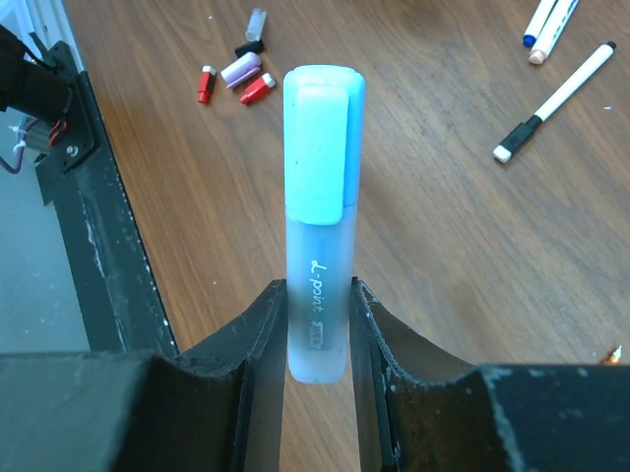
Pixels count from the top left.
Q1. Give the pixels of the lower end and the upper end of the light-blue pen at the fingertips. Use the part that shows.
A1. [315, 384] and [325, 64]

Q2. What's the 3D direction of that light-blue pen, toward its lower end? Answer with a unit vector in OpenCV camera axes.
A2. (-0.02, 0.89, 0.45)

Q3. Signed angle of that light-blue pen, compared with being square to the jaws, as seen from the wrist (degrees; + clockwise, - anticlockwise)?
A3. 2

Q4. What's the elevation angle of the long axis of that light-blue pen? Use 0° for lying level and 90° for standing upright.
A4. 33 degrees

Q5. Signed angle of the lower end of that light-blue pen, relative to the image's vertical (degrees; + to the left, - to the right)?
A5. 2

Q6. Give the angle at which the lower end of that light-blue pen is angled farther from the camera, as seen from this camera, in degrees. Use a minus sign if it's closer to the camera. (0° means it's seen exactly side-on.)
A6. 30

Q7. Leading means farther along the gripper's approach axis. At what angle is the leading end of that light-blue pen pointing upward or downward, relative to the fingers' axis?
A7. Up by 68 degrees

